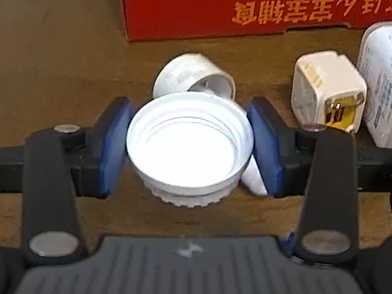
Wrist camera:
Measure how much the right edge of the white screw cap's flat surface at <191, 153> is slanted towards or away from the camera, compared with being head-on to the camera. 1 degree away from the camera
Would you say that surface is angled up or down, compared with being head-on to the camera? up
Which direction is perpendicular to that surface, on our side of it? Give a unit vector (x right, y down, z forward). [0.02, -0.58, -0.82]
